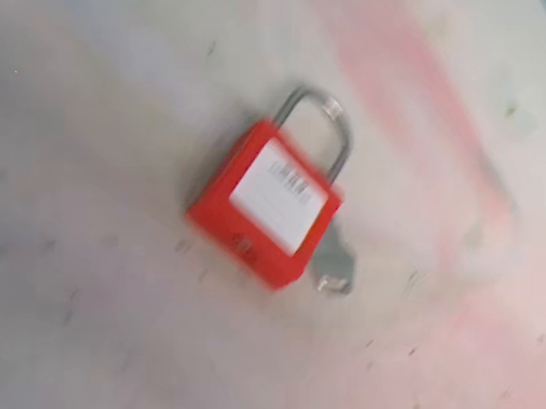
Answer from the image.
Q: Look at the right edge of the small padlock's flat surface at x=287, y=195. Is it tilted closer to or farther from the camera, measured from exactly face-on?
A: Farther from the camera.
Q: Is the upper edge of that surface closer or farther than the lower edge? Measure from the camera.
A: Farther.
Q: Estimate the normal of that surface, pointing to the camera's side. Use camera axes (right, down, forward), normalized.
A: (0.50, -0.36, -0.79)
